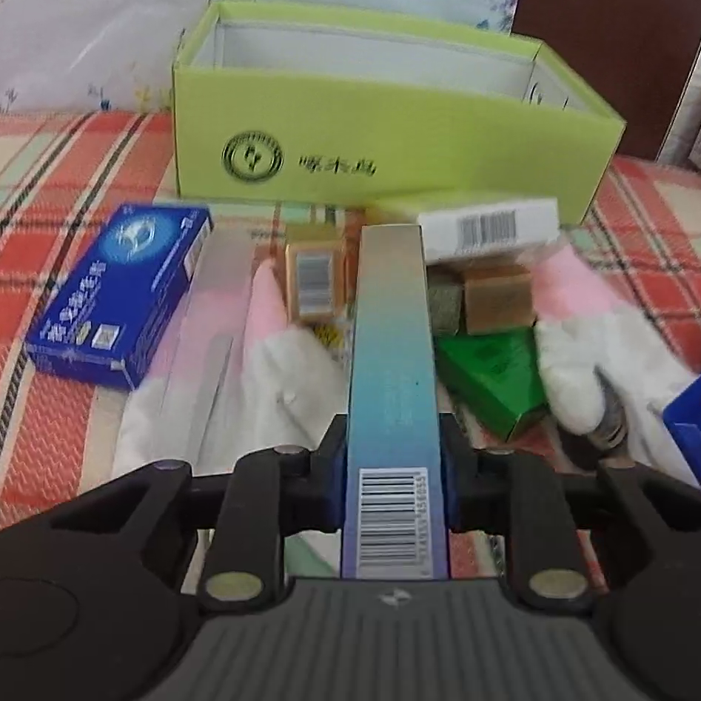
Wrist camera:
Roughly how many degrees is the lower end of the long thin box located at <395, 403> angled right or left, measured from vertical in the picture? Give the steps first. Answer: Ends: lower <399, 580>; upper <390, 225>
Result: 1 degree right
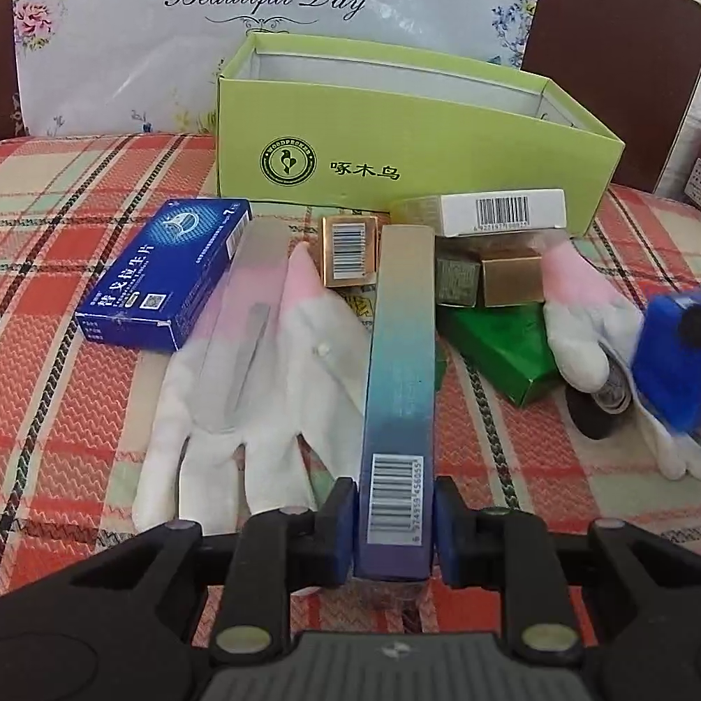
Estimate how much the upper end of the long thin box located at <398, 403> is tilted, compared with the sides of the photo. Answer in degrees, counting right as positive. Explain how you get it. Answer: Ends: upper <404, 225>; lower <392, 580>
Result: 2
